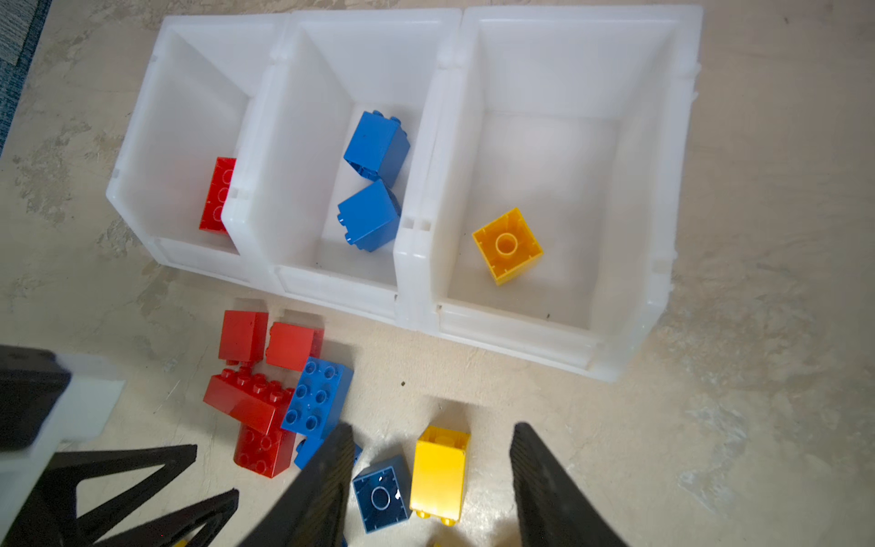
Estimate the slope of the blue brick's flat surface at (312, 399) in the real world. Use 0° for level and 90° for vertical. 18 degrees
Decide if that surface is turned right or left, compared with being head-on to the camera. Left
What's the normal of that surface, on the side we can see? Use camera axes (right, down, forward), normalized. (-0.14, -0.44, -0.89)
